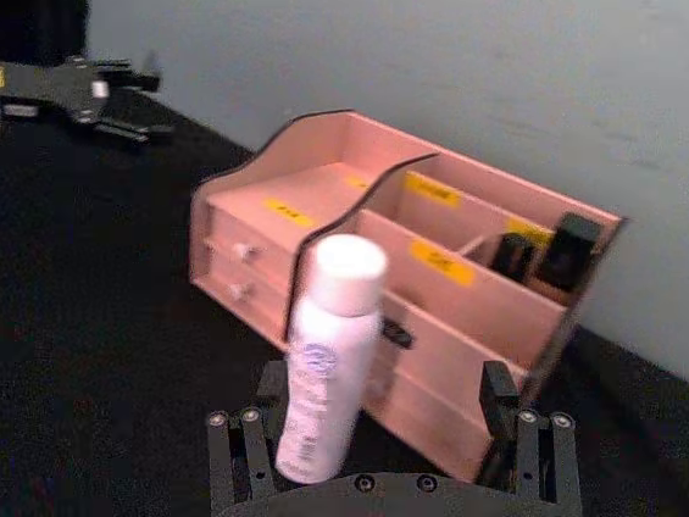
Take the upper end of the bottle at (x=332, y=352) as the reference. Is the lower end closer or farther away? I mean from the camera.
Farther away
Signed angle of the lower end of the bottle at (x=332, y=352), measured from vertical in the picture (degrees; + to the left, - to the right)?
10
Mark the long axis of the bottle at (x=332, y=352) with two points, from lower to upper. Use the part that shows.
(x=309, y=485) and (x=352, y=235)
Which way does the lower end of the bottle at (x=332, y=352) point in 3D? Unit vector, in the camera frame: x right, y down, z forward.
(-0.14, 0.87, 0.48)
